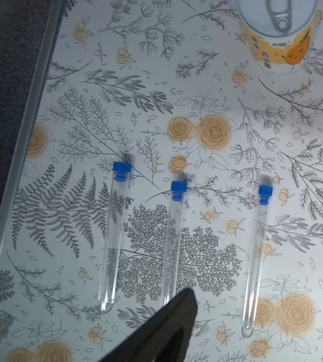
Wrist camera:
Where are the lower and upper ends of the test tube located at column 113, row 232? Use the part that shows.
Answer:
column 104, row 313 and column 122, row 162
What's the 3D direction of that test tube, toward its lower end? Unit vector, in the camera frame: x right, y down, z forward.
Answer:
x=-0.11, y=0.99, z=0.07
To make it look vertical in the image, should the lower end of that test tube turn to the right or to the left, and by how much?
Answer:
turn it 7 degrees right
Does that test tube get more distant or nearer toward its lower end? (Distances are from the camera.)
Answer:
more distant
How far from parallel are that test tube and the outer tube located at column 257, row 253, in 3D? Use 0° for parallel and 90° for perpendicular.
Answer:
1 degree
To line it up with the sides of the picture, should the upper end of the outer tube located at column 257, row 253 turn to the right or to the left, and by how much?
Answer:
turn it 7 degrees left
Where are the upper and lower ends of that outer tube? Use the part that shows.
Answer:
column 265, row 185 and column 246, row 337
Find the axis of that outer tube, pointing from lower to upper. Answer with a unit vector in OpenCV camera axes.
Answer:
x=0.12, y=-0.99, z=-0.06
